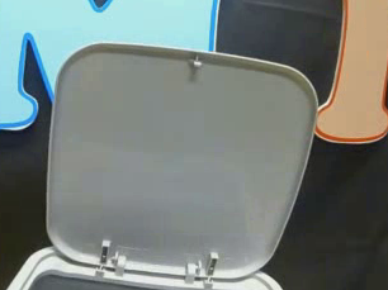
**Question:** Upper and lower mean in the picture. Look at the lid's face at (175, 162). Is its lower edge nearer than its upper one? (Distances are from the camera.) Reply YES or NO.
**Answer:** NO

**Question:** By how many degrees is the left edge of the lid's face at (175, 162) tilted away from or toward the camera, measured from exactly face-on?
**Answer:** toward the camera by 3°

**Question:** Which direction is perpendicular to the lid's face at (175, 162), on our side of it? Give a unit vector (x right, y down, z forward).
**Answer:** [0.09, 0.29, -0.95]

